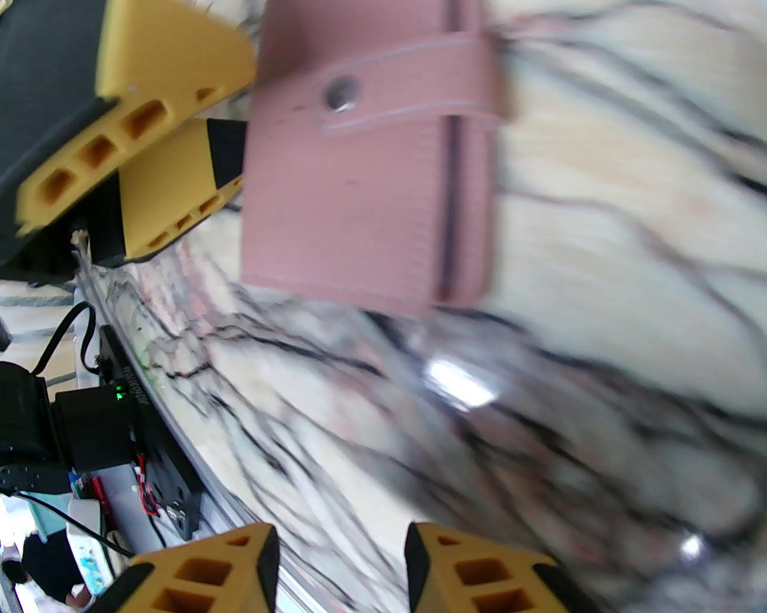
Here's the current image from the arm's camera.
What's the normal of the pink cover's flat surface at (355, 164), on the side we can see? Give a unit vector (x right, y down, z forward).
[-0.54, 0.13, -0.83]
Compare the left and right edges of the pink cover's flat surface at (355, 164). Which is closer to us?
The right edge.
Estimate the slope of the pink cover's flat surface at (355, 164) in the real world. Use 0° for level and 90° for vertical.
6°.
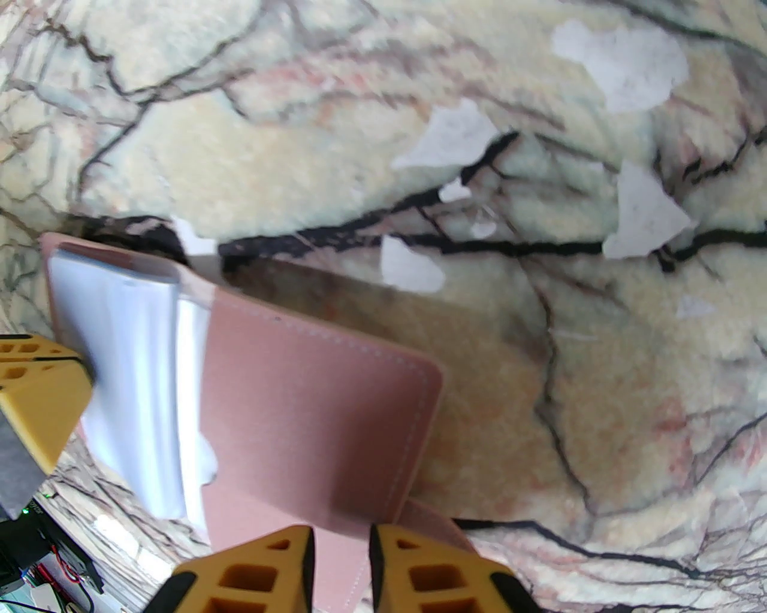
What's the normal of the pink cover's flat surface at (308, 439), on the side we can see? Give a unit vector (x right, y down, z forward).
[-0.32, 0.19, -0.93]
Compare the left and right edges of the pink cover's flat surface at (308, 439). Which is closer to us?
The right edge.
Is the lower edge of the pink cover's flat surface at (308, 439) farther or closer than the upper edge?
Farther.
